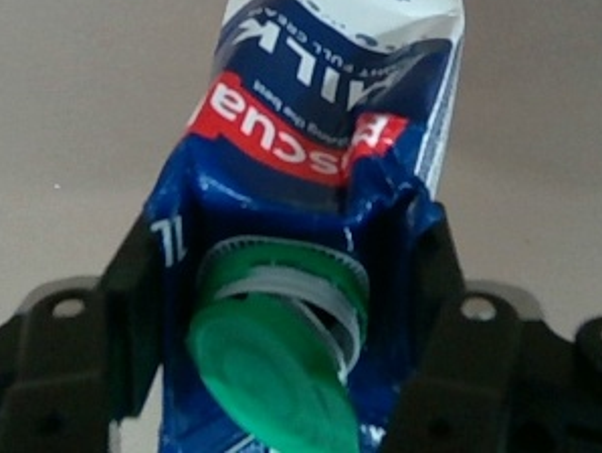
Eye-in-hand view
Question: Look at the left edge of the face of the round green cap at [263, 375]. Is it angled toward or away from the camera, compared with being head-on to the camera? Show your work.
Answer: Normal (right, down, forward): x=-0.29, y=0.36, z=-0.89
Result: Away.

